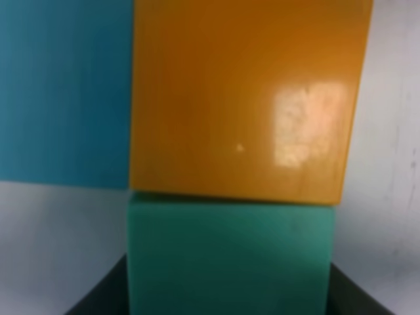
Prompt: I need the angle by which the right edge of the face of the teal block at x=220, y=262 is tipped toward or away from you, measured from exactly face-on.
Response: away from me by 3°

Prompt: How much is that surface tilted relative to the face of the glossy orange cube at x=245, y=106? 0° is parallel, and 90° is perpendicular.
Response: 1°

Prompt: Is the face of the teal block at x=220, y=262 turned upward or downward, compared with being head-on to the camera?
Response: downward

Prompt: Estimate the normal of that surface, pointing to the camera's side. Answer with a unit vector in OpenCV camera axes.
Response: (0.02, 0.22, -0.98)

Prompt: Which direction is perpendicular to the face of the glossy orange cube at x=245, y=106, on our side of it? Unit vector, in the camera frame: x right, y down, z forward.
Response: (0.00, 0.21, -0.98)

